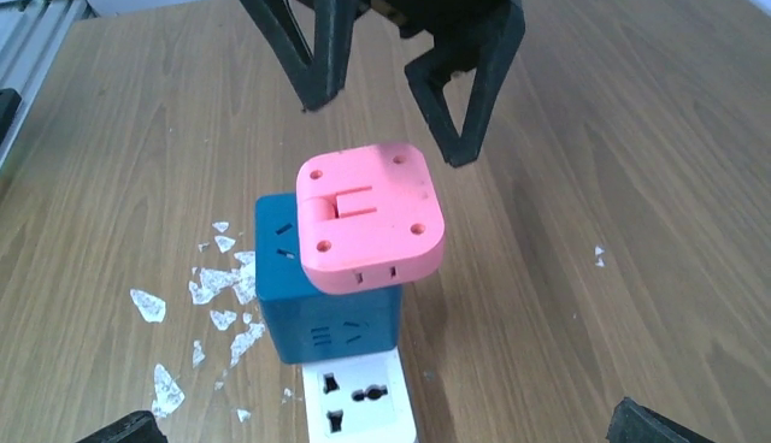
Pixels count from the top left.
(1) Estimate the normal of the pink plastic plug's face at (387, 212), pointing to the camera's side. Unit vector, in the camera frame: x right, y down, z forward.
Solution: [-0.10, -0.66, -0.75]
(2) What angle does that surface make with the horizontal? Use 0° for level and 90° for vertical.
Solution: 1°
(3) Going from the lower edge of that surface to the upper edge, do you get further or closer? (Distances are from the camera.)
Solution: Further
